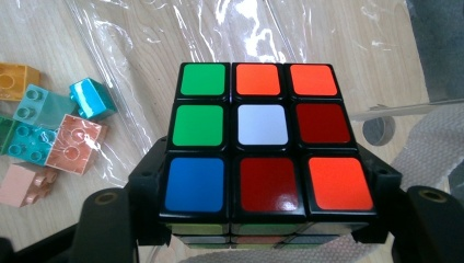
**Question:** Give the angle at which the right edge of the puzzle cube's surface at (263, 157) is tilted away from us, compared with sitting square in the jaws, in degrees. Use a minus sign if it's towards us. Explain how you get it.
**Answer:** Normal (right, down, forward): x=-0.01, y=-0.53, z=-0.85
Line between the fingertips: x=1.00, y=0.01, z=0.01
Result: -1

